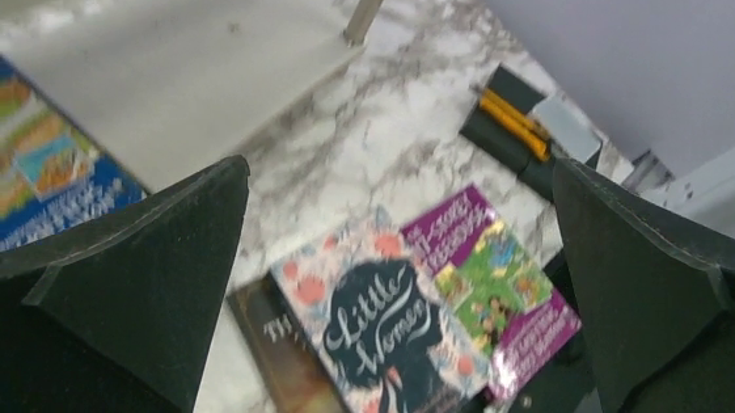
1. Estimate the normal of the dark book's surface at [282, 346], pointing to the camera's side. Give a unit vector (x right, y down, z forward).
[0.31, -0.41, -0.86]
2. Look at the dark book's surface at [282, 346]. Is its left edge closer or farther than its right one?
closer
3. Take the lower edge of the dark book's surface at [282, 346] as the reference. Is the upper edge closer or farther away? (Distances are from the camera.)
farther away
